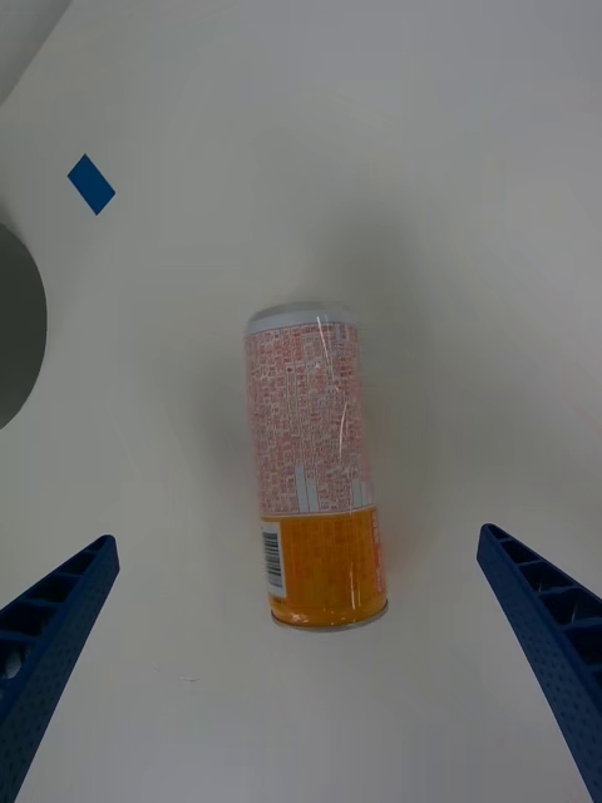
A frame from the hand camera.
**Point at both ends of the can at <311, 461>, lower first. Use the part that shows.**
<329, 629> and <294, 304>

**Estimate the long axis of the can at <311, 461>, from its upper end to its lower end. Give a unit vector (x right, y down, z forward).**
[0.11, 0.99, -0.08]

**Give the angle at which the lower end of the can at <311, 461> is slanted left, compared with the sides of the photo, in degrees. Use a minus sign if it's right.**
-6

